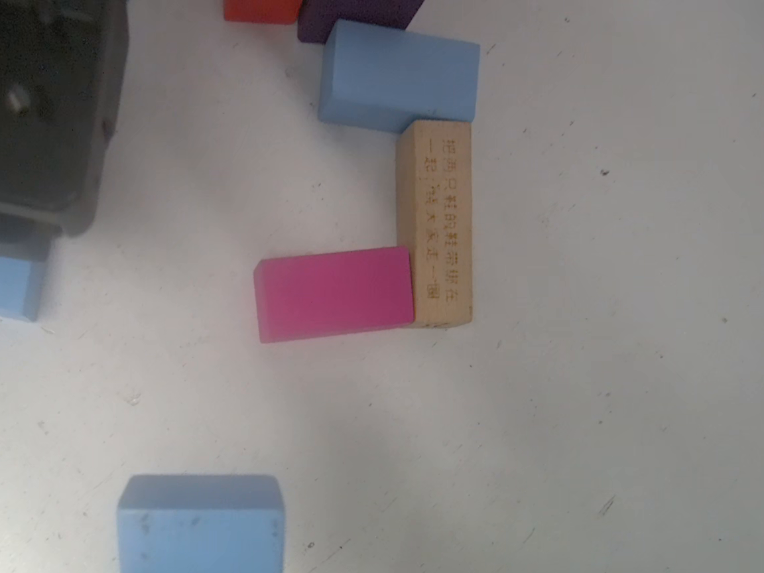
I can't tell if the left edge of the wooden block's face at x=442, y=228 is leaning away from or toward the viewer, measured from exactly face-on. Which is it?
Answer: Toward the viewer
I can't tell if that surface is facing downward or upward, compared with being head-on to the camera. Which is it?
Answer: Upward
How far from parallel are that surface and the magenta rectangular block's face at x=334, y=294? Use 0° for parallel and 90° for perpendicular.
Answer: 4°
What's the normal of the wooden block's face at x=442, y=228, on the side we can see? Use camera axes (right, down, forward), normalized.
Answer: (0.48, -0.21, -0.85)
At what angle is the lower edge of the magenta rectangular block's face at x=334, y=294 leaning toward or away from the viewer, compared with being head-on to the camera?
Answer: Toward the viewer by 11°
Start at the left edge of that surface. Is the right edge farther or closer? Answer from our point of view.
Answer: Farther
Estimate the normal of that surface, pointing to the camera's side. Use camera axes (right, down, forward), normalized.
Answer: (0.53, -0.17, -0.83)
